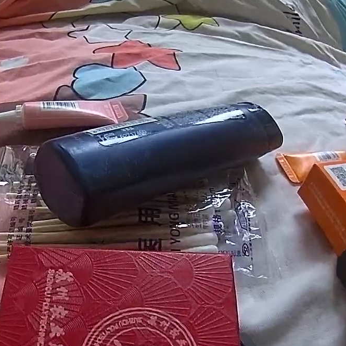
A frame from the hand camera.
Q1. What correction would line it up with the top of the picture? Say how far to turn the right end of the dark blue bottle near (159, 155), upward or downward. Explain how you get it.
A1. Ends: right (278, 123); left (41, 194)
Result: Turn it down by 17°

